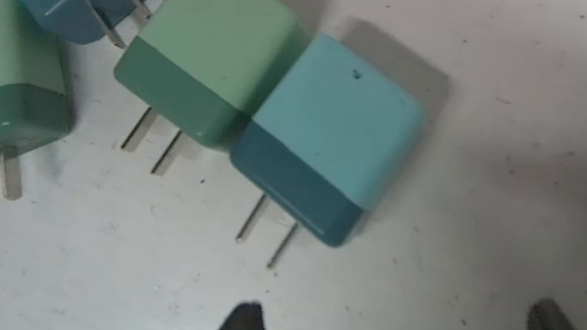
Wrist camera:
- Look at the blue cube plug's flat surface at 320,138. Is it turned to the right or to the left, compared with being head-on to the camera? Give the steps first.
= Normal (right, down, forward): x=-0.22, y=-0.08, z=-0.97
Result: left
